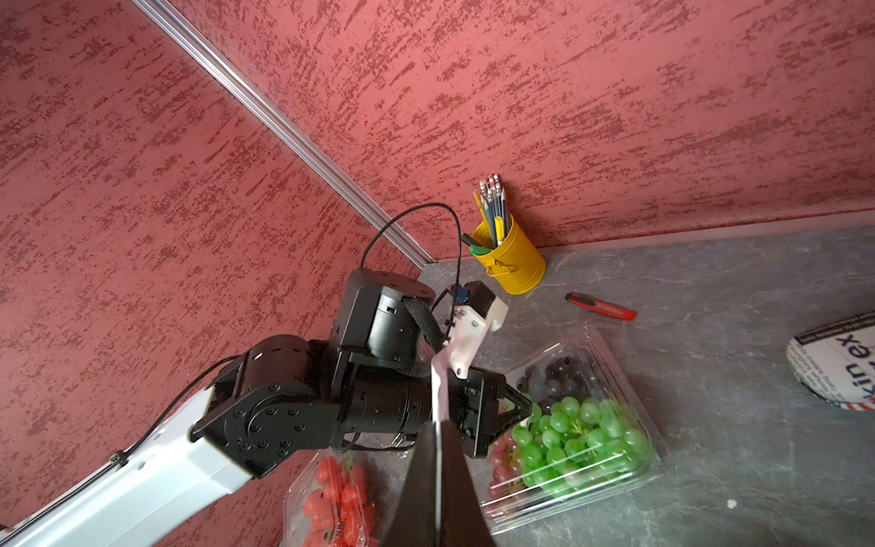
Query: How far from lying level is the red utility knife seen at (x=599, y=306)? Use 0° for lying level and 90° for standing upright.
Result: 3°
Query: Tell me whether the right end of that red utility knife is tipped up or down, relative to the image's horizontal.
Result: Down
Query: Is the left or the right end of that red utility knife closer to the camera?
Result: The right end
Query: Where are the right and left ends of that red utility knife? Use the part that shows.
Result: (x=635, y=318) and (x=565, y=295)
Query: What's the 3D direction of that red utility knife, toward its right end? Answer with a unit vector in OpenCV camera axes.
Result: [0.53, 0.21, -0.82]
